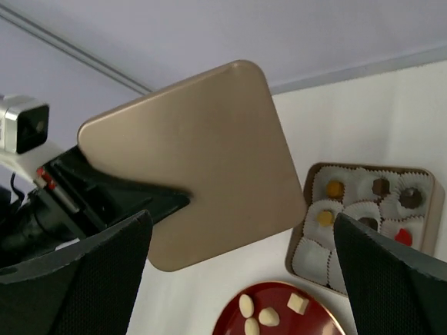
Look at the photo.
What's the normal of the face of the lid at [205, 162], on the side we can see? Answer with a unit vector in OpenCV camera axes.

[0.02, 0.32, -0.95]

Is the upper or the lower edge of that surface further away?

The lower edge

